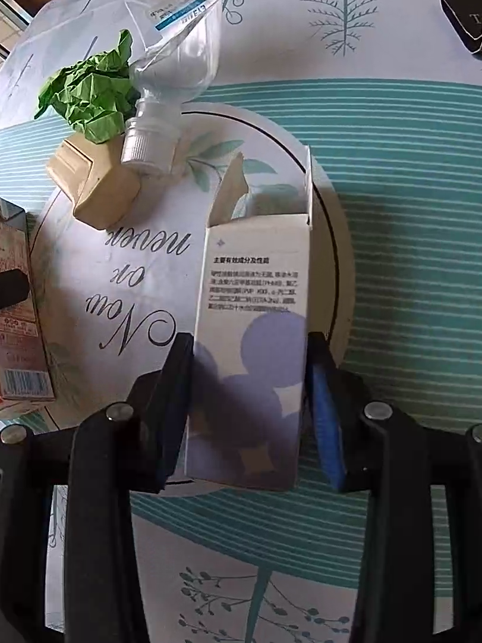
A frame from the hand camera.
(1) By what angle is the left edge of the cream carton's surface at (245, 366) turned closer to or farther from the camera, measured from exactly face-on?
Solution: Farther by 15 degrees.
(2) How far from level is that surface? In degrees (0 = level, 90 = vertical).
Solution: 7 degrees.
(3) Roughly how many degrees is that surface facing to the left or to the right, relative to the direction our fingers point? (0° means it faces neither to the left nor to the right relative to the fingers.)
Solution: Left by 17 degrees.
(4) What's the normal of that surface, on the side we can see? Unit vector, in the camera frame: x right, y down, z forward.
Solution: [-0.26, -0.10, -0.96]
